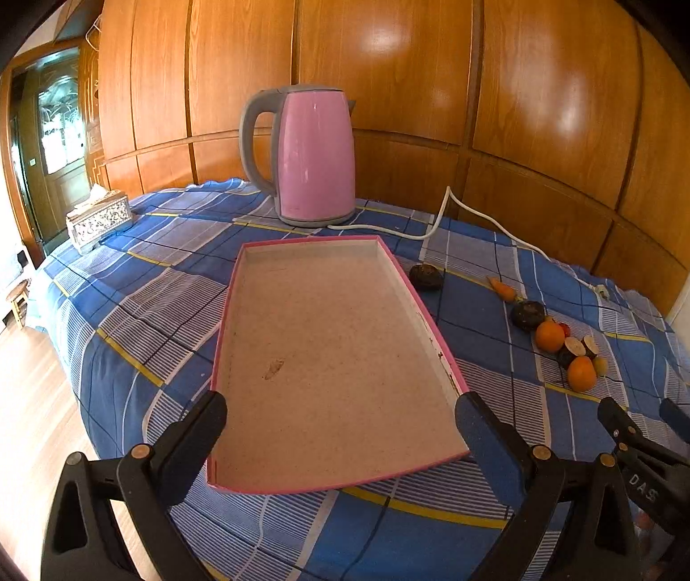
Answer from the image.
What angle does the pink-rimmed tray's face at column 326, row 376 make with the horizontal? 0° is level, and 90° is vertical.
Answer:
1°
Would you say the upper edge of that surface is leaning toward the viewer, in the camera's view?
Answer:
no
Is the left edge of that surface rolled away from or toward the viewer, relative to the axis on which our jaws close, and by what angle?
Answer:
toward the viewer by 1°
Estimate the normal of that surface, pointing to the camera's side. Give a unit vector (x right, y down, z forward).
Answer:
x=0.04, y=-0.79, z=-0.61
